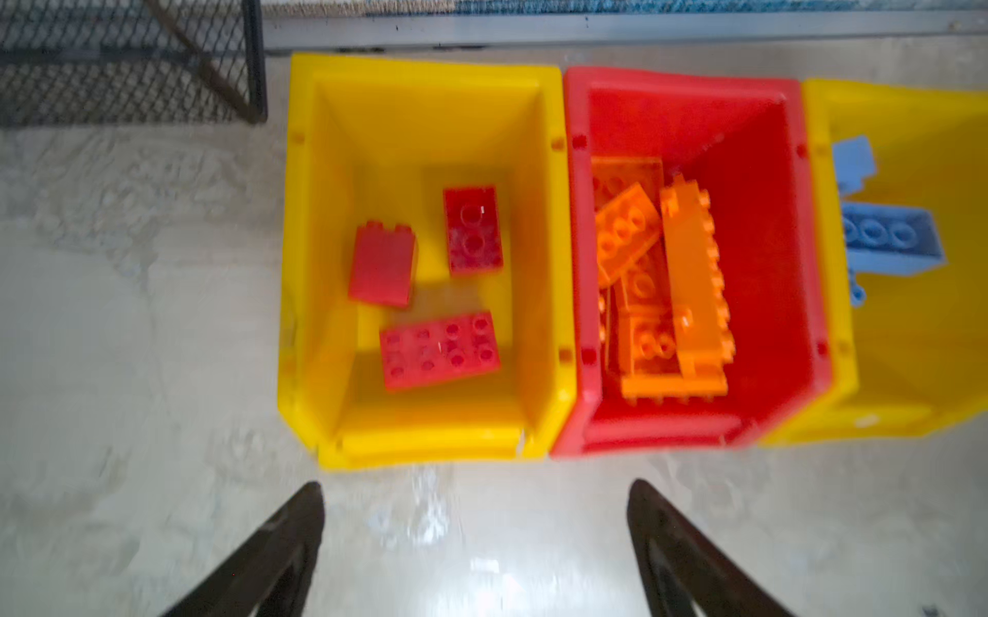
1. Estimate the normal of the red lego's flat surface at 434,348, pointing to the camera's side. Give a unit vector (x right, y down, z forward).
[0.10, -0.04, -0.99]
